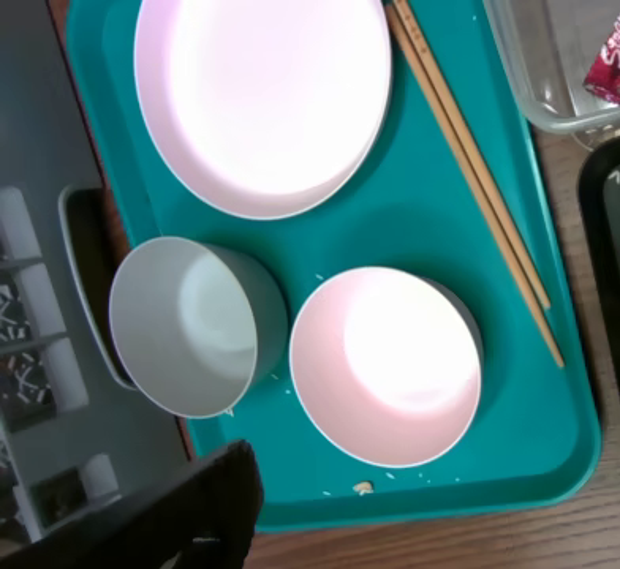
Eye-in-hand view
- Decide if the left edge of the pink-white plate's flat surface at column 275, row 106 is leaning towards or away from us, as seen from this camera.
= Away from us
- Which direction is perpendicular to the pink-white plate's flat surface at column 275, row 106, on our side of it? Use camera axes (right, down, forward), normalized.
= [-0.58, 0.15, -0.80]
